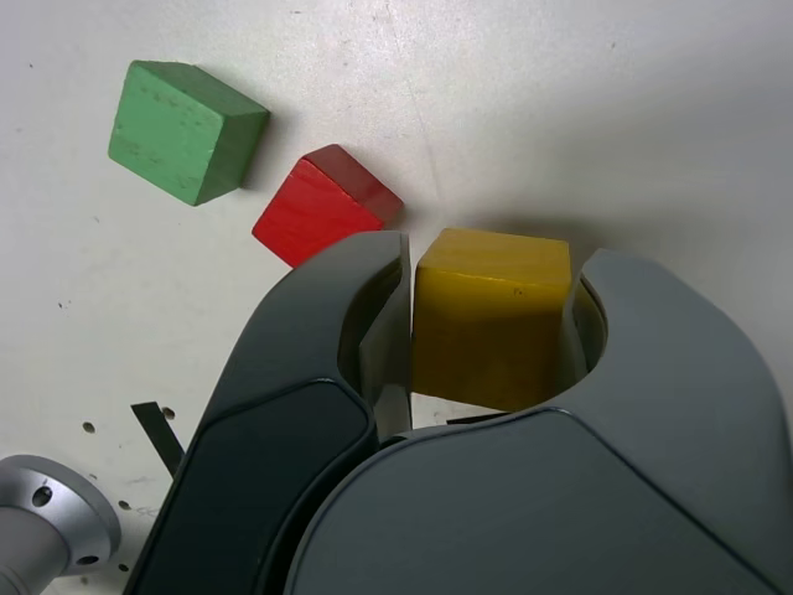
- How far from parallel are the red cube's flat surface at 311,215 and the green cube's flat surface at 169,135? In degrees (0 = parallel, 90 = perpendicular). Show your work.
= Normal (right, down, forward): x=-0.18, y=0.41, z=-0.89
Other normal: x=-0.13, y=0.39, z=-0.91
Result: 3°
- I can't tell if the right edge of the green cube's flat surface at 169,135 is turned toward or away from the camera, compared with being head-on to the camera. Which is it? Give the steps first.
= Normal (right, down, forward): x=-0.13, y=0.39, z=-0.91
Result: Toward
